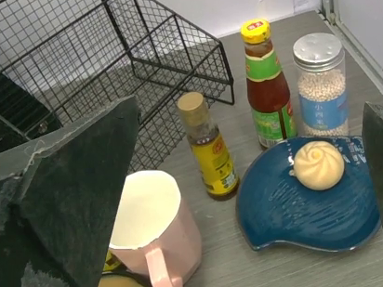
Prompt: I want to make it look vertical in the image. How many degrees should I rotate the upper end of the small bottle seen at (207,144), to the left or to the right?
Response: turn it right by 23°

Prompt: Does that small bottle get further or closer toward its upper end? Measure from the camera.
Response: closer

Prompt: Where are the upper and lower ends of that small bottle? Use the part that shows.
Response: (186,93) and (230,197)

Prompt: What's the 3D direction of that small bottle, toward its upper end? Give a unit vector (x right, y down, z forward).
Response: (-0.31, -0.68, -0.66)

